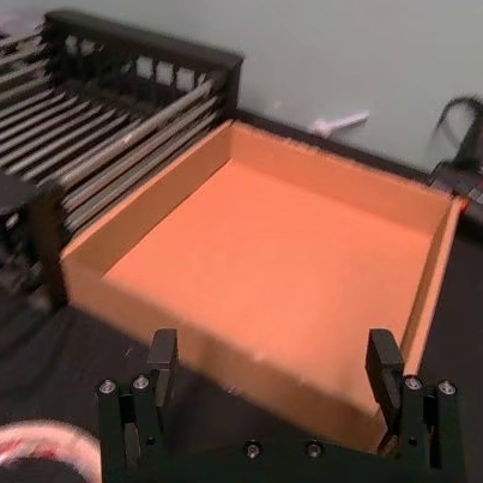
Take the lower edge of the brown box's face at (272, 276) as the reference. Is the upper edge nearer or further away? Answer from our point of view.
Further away.
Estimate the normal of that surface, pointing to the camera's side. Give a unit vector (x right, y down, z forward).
[0.07, -0.74, -0.67]
